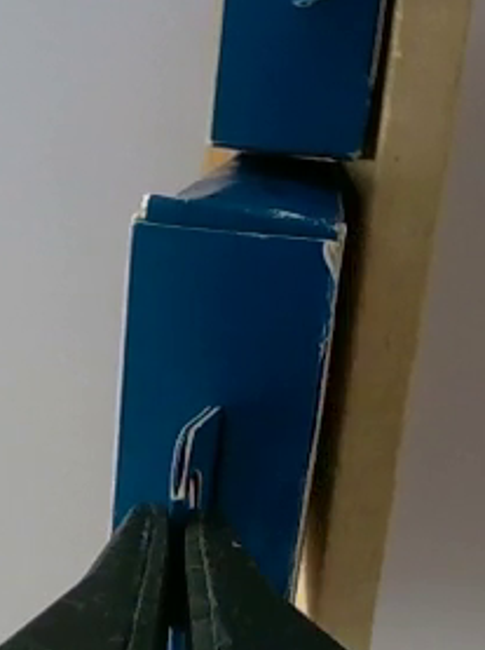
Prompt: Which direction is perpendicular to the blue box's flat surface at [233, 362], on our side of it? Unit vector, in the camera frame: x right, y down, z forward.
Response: (-0.05, 0.16, -0.99)

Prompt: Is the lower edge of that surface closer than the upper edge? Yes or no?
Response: no

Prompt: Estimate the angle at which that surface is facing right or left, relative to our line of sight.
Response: 4 degrees left

